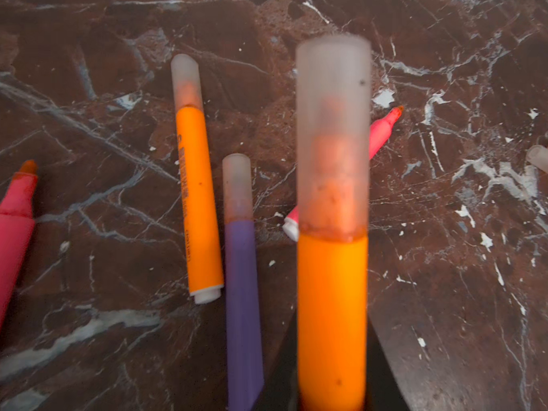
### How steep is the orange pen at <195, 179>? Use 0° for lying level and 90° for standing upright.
0°

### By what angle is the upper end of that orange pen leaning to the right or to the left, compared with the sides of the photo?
6° left

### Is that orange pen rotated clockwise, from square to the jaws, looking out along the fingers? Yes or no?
no

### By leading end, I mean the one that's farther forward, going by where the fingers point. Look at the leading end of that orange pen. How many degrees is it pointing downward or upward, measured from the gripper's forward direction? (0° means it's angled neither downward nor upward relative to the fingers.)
45° up

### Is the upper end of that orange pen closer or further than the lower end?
further

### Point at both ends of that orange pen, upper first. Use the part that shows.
<183, 54> and <208, 302>

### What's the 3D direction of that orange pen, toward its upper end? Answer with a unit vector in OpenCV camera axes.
(-0.19, -0.95, 0.24)

